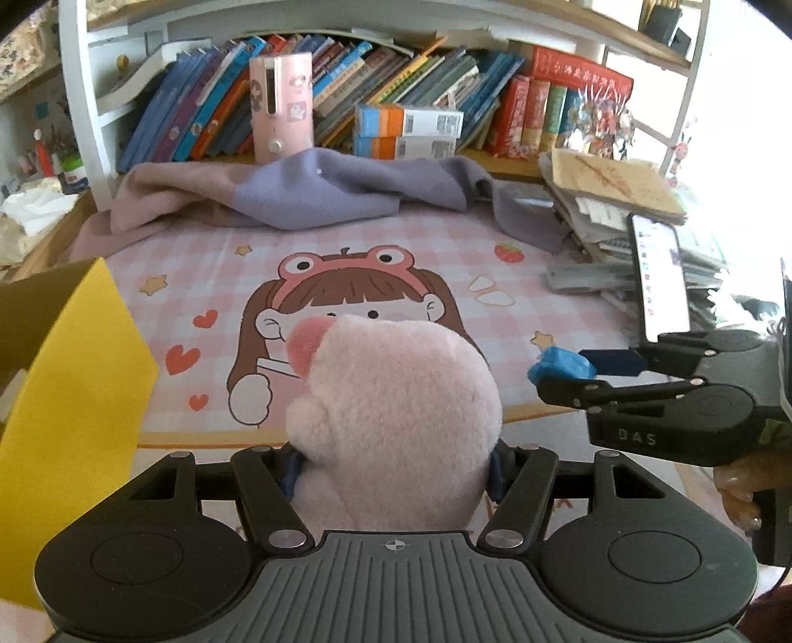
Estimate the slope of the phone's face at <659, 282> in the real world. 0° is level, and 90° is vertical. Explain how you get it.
Normal (right, down, forward): (-0.01, -0.29, -0.96)
Up: (0.07, -0.70, -0.71)
Result: 28°
